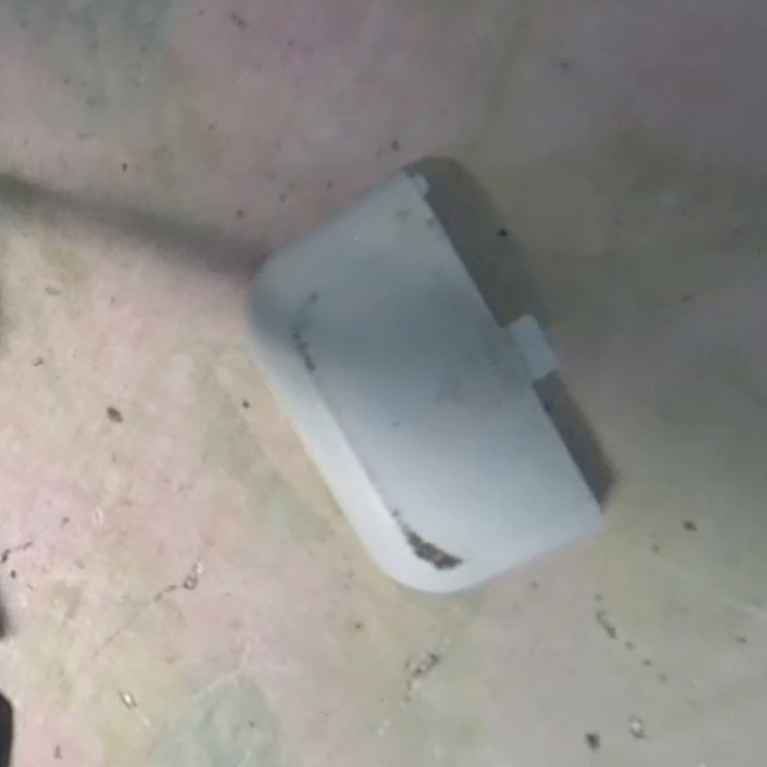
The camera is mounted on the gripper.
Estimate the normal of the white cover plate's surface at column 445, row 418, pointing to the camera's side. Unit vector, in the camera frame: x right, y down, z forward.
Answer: (0.12, 0.25, -0.96)
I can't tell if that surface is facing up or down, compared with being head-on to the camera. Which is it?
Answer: Down
